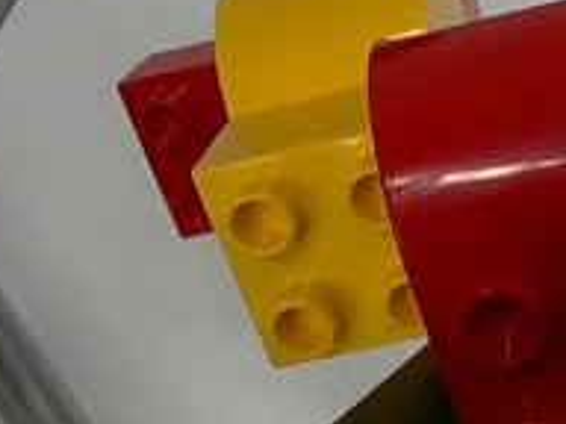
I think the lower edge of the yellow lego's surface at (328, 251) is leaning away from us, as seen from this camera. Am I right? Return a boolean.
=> True
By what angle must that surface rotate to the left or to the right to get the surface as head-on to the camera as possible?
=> Turn it to the right by 15 deg
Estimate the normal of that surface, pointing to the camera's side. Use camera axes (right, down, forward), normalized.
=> (-0.27, 0.42, -0.87)
